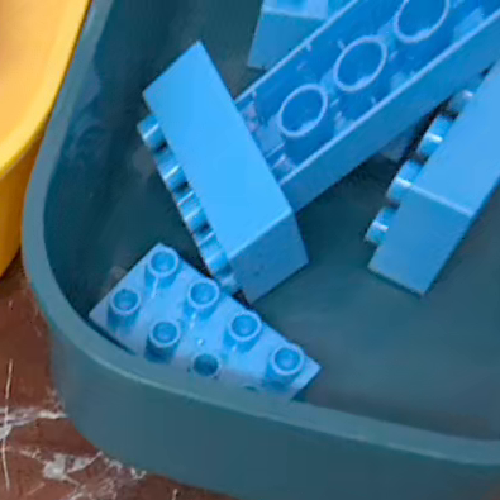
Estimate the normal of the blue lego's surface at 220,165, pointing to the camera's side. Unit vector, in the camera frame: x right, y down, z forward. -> (-0.26, -0.40, -0.88)
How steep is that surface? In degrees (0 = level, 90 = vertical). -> 29 deg
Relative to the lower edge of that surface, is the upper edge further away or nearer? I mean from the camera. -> further away
